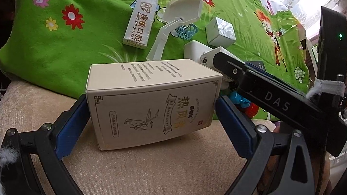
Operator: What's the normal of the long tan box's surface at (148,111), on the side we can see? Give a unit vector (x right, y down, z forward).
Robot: [0.40, 0.47, -0.79]
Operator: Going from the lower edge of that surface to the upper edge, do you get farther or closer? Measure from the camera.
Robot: Closer.
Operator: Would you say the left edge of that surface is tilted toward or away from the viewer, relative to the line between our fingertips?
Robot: Toward the viewer.
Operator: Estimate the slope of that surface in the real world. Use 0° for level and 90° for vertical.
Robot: 39 degrees.
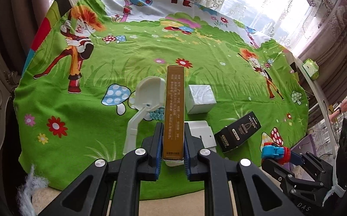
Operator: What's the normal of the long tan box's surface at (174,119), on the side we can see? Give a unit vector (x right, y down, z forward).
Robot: [0.05, -0.28, -0.96]
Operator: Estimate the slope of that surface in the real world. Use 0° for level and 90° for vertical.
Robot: 19 degrees.
